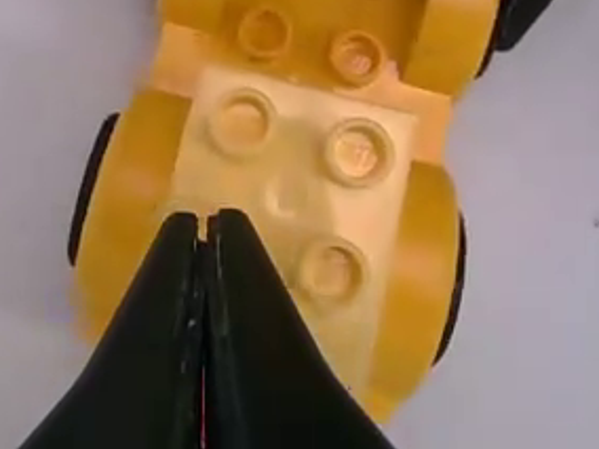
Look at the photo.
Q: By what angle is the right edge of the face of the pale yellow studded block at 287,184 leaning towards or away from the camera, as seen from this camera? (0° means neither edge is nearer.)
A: away from the camera by 5°
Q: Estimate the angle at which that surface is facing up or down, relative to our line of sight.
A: down by 1°
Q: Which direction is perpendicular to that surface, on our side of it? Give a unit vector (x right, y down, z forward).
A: x=0.10, y=0.06, z=-0.99
